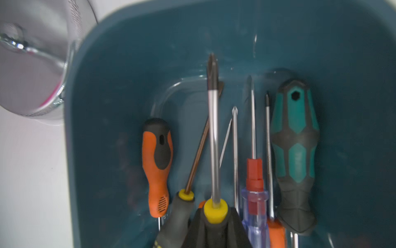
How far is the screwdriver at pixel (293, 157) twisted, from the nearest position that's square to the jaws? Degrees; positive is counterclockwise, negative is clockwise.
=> 3
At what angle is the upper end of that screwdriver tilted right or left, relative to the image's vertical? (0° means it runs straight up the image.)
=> 0 degrees
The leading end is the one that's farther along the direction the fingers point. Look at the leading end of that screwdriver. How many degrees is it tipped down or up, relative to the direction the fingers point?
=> up by 67 degrees
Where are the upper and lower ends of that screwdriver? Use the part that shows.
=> (293, 79) and (294, 247)
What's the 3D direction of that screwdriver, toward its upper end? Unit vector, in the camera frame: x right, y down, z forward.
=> (-0.05, -1.00, -0.02)
